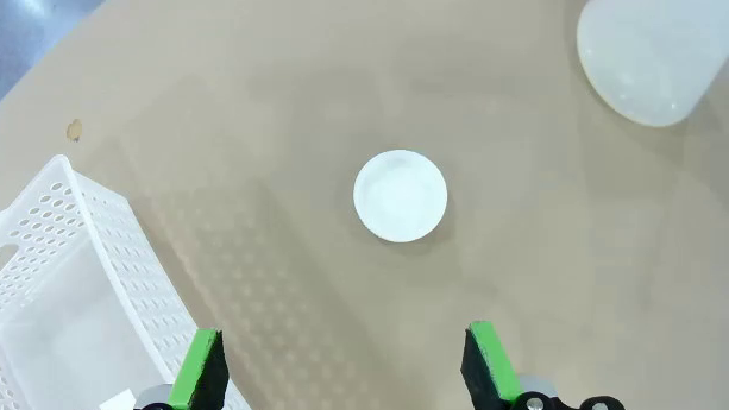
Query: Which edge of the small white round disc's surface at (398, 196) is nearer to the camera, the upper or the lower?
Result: The lower edge.
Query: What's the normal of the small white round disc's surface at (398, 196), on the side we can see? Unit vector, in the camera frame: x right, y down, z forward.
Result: (0.03, -0.19, -0.98)
